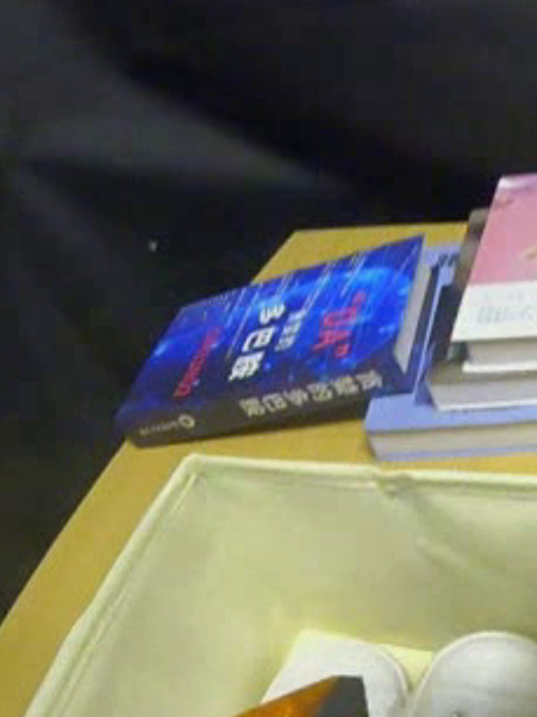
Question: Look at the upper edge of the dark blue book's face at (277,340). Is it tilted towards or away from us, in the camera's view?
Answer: away from us

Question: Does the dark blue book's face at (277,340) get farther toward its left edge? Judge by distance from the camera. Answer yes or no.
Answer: yes

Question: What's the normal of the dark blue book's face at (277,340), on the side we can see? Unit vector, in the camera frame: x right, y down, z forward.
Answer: [-0.49, -0.69, -0.53]

